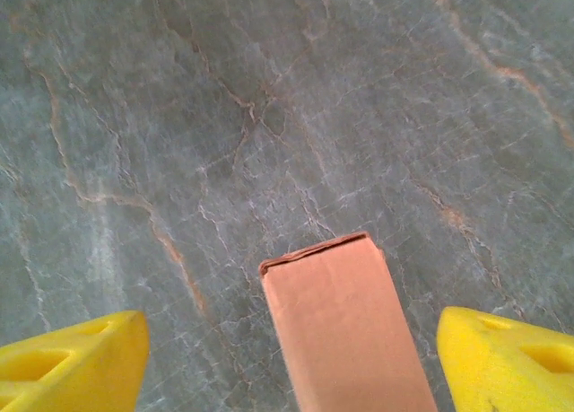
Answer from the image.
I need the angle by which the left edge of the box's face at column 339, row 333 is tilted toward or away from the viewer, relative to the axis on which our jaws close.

2 degrees toward the viewer

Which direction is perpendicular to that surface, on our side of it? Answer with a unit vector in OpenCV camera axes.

(0.03, -0.17, -0.98)

